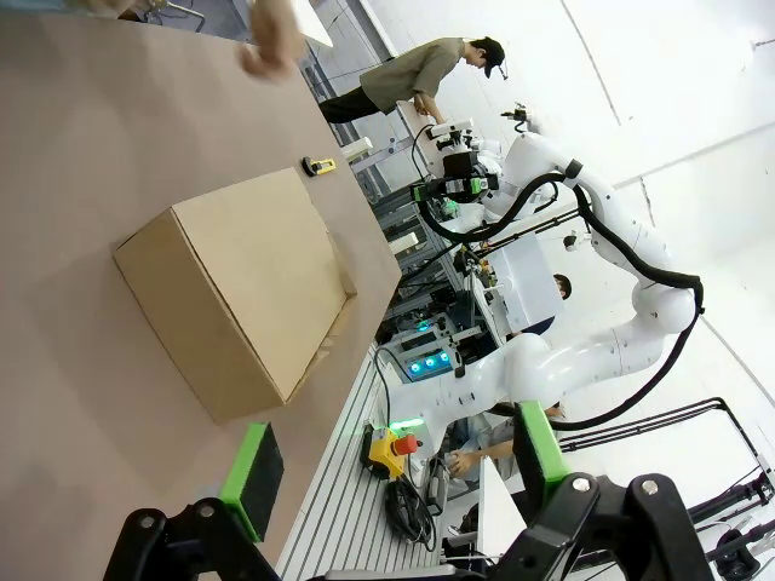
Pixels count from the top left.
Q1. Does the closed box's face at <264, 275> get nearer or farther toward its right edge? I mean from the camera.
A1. farther

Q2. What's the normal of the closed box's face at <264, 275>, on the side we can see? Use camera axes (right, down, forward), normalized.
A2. [0.89, -0.34, -0.31]

